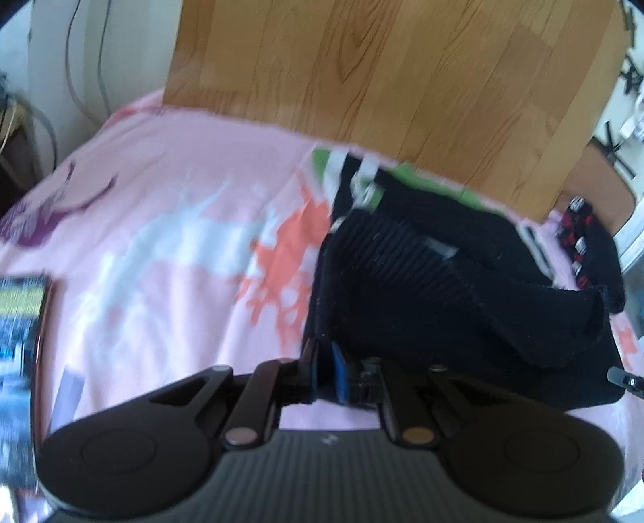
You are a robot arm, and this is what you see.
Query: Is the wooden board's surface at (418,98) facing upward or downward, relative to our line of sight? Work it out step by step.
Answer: Normal (right, down, forward): (-0.05, 0.68, -0.73)
Result: down
